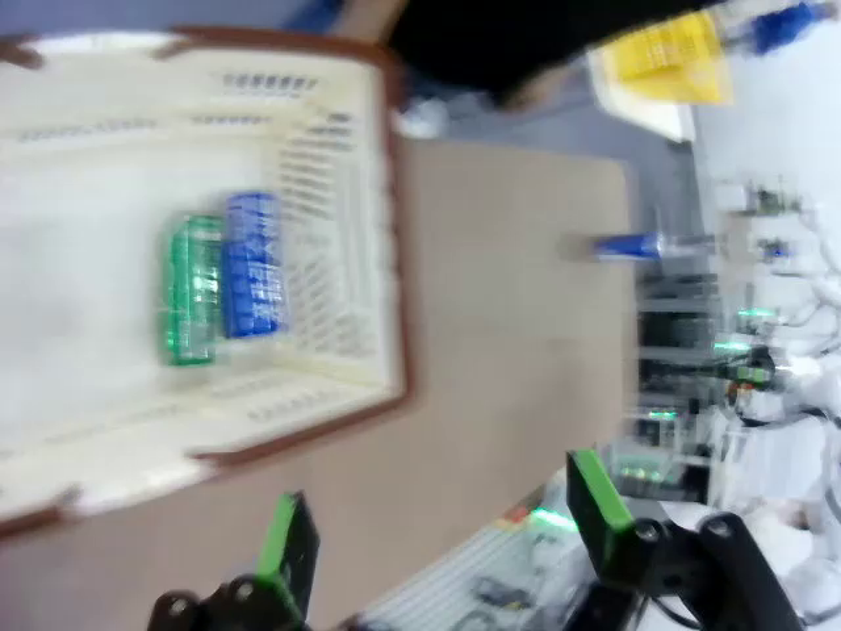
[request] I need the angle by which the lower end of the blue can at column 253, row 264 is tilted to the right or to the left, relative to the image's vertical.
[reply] 3° to the right
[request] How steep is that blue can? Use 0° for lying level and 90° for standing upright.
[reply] 5°
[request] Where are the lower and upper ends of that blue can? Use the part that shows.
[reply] column 258, row 336 and column 251, row 192
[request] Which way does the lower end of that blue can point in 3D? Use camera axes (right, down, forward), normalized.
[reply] (0.06, 1.00, 0.02)
